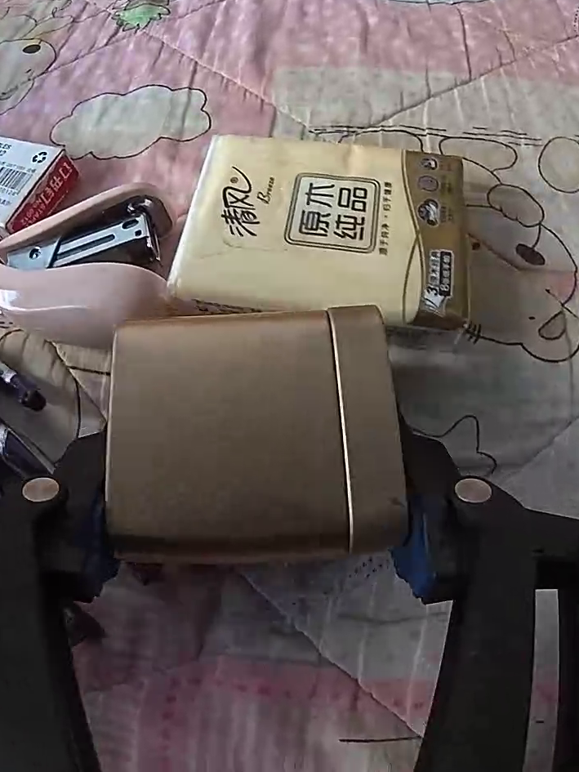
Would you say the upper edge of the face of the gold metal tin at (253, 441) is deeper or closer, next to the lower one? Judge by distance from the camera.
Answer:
deeper
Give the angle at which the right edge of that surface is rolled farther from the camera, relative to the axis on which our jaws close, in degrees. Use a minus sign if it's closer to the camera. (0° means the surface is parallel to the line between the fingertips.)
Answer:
-3
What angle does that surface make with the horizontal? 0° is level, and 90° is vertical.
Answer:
3 degrees
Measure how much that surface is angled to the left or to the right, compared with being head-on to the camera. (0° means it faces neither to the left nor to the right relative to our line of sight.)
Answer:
3 degrees to the left
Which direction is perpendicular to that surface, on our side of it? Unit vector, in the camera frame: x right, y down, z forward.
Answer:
x=0.01, y=-0.28, z=-0.96
